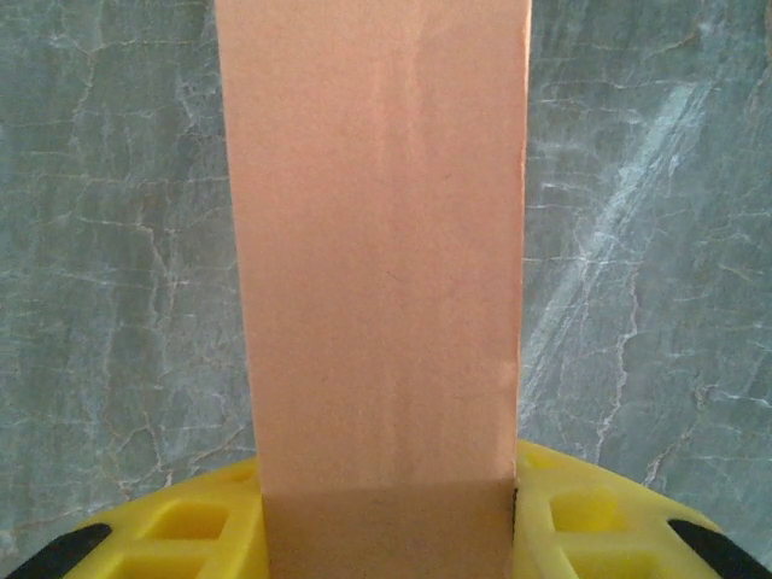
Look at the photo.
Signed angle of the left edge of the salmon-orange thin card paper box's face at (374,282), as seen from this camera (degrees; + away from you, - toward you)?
0
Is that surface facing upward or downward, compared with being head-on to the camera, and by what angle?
Down by 10°.
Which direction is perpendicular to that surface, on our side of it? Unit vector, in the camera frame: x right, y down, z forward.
(0.02, 0.19, -0.98)
